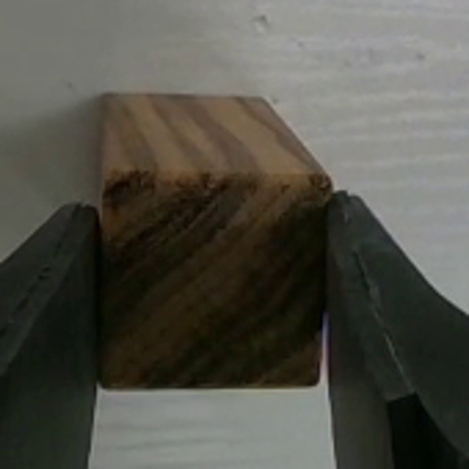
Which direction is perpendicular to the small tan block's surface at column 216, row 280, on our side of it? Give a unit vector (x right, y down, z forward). [0.09, 0.28, -0.95]
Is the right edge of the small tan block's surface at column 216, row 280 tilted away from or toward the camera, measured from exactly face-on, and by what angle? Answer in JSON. {"direction": "away", "degrees": 5}
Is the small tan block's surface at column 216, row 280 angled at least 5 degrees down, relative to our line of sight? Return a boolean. True
